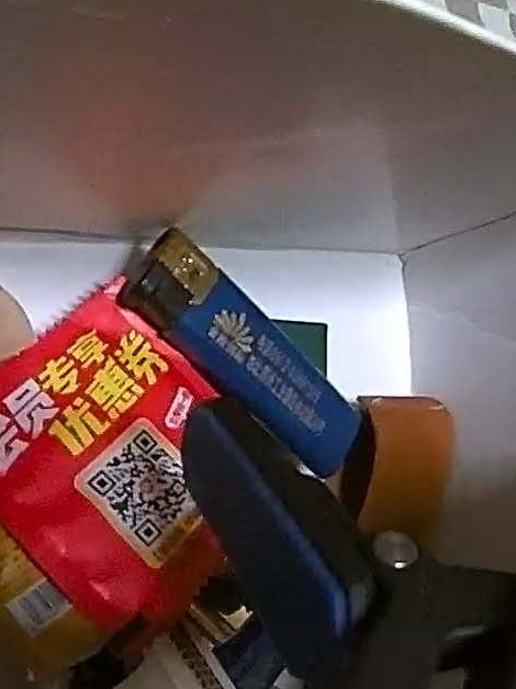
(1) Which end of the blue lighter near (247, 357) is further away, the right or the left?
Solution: the right end
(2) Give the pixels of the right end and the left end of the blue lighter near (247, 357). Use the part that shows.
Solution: (351, 457) and (138, 258)
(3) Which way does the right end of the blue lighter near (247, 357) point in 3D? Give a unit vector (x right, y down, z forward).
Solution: [0.66, 0.60, 0.46]
